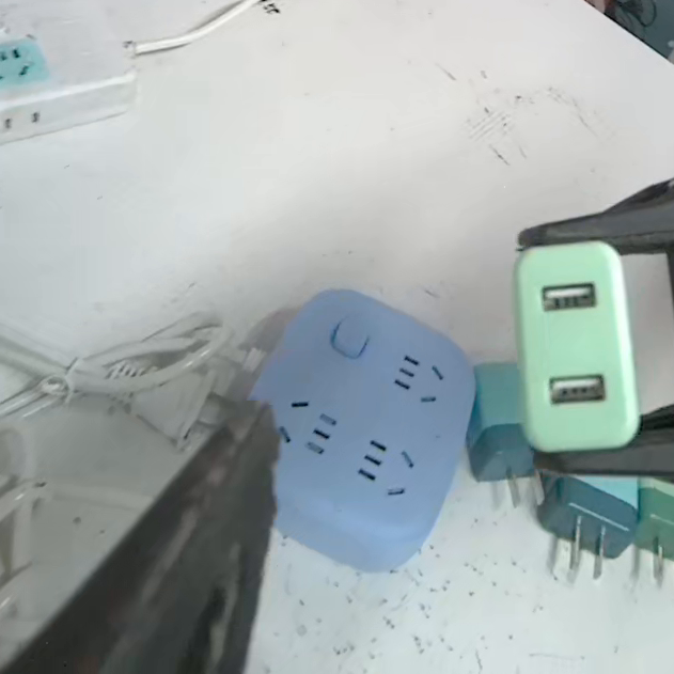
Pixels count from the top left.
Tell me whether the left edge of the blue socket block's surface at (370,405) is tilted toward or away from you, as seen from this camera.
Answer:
Toward.
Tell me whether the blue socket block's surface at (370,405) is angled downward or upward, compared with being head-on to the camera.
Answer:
Up.
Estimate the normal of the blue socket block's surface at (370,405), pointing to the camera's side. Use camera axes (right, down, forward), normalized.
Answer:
[0.19, -0.50, -0.84]
